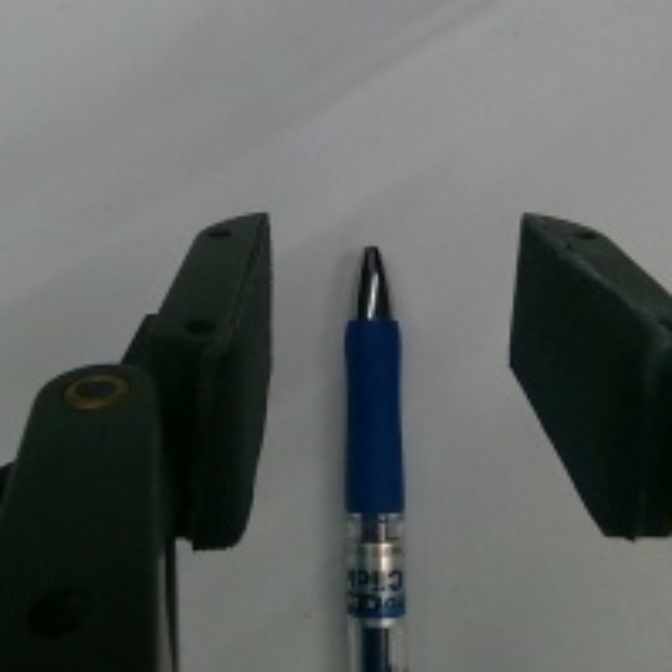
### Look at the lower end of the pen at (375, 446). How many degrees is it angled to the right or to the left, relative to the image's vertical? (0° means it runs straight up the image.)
0°

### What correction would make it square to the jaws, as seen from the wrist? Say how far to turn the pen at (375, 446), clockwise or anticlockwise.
0°

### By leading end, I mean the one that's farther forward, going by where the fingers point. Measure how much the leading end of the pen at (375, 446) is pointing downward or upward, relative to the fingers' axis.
Up by 60°

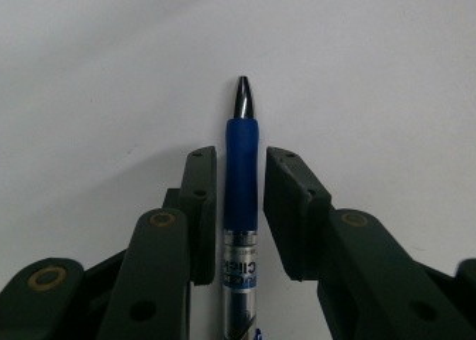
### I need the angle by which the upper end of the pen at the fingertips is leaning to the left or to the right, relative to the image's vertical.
Right by 1°

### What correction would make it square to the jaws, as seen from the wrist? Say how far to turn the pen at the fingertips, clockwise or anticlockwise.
Turn it anticlockwise by 2°

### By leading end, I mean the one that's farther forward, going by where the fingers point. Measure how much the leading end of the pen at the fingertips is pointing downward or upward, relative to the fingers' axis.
Up by 69°

